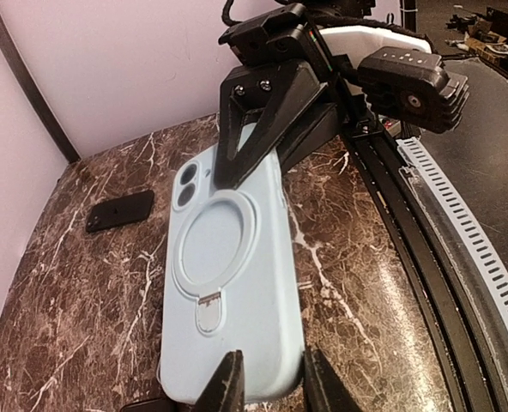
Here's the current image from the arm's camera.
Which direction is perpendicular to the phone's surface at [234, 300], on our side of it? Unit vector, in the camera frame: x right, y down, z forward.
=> (-0.62, -0.48, -0.61)
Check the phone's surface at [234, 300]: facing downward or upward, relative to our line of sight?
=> up
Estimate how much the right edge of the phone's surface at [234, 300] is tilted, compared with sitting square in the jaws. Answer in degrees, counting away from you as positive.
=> -35
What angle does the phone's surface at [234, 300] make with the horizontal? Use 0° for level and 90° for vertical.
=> 25°
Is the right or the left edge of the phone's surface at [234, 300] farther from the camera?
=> left
